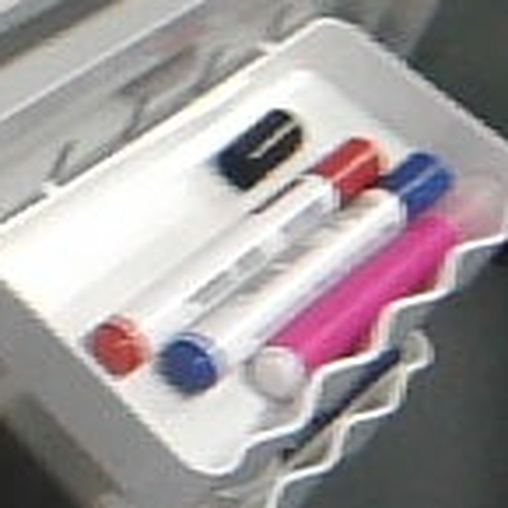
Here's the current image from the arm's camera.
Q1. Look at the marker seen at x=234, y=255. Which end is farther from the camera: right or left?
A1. the right end

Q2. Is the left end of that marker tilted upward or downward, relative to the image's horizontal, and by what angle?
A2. 37 deg downward

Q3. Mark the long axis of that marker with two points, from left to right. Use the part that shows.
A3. x=95, y=358 and x=377, y=149

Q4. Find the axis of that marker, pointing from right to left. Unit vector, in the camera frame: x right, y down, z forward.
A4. x=-0.54, y=0.42, z=-0.73

